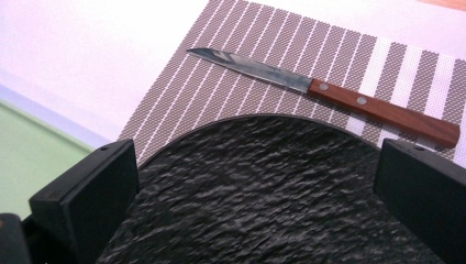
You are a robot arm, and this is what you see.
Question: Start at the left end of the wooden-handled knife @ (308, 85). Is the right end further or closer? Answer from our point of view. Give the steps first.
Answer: Ends: right (460, 137); left (188, 46)
Axis, left to right (right, down, forward): (0.86, 0.39, -0.33)
Result: Closer.

